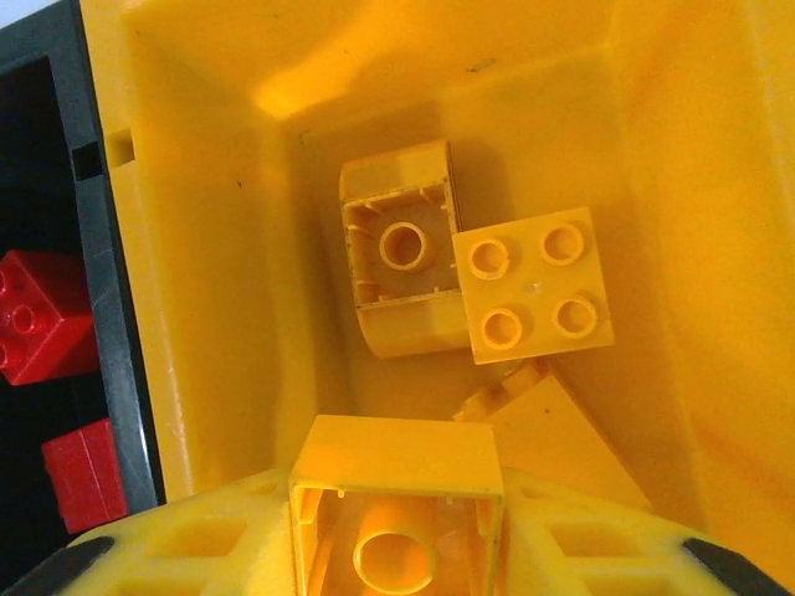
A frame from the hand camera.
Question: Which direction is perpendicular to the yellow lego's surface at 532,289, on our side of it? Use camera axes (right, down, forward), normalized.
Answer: [-0.27, 0.04, -0.96]

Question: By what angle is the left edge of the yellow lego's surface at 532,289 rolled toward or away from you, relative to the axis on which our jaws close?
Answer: 15° away from me.

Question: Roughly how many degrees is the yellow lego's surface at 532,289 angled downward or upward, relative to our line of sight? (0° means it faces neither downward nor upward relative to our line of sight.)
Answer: 1° downward.

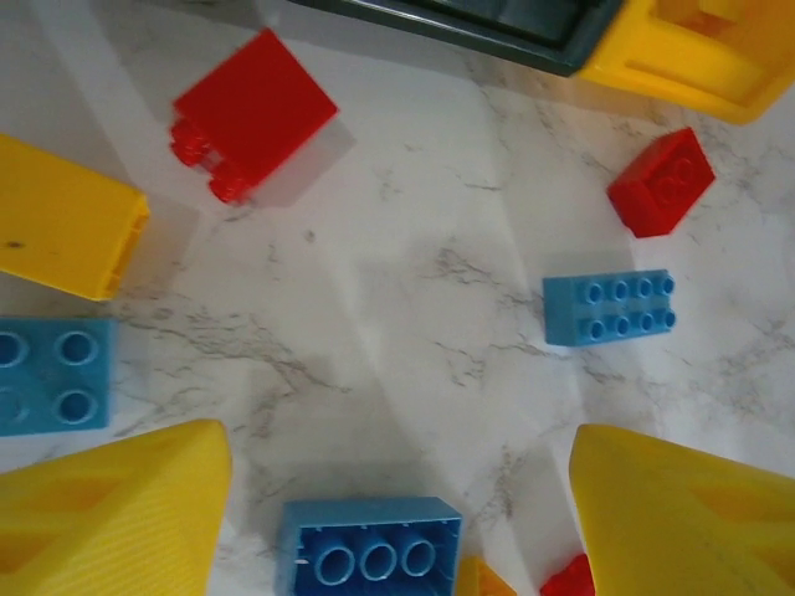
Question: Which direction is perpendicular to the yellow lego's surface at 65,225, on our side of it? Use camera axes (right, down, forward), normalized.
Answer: [0.41, 0.01, -0.91]

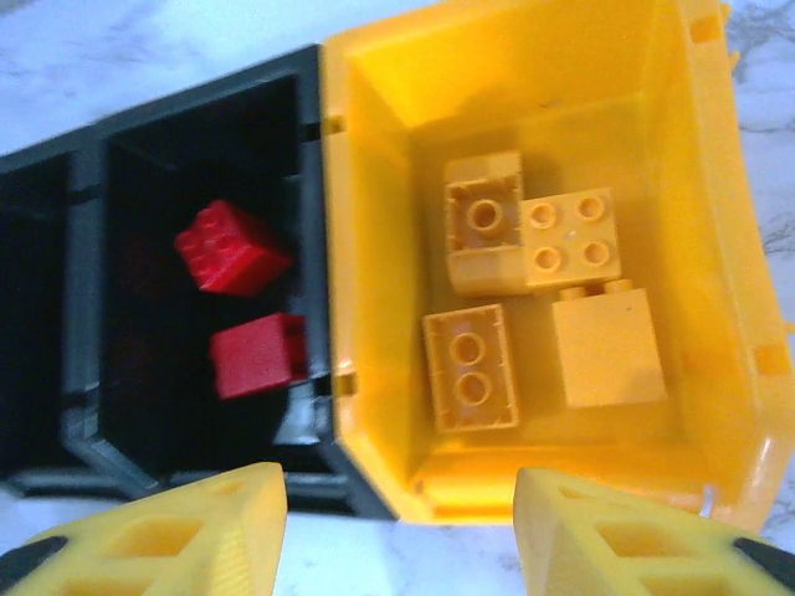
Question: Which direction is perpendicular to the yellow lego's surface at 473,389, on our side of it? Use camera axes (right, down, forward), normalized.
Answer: [-0.28, -0.15, -0.95]

